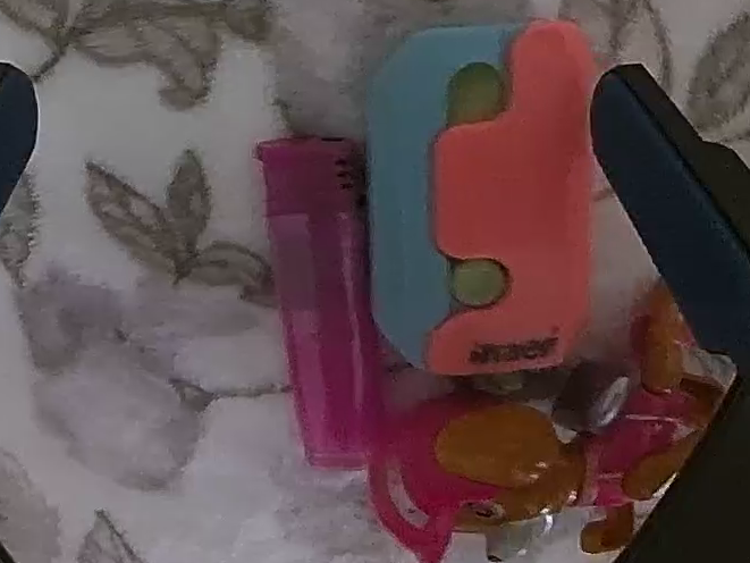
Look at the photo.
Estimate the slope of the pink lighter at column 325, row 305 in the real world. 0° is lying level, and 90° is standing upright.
0°
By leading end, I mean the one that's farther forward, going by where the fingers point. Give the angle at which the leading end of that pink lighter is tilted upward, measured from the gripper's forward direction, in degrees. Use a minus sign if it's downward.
62
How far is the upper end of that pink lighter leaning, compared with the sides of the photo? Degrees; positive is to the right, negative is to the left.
-8
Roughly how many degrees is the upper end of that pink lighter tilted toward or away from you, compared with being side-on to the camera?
Toward by 24°
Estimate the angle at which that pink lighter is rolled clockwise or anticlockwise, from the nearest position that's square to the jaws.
Anticlockwise by 8°
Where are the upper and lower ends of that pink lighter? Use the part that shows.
column 302, row 137 and column 349, row 469
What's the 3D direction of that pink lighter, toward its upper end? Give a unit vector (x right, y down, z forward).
(-0.12, -0.93, -0.36)
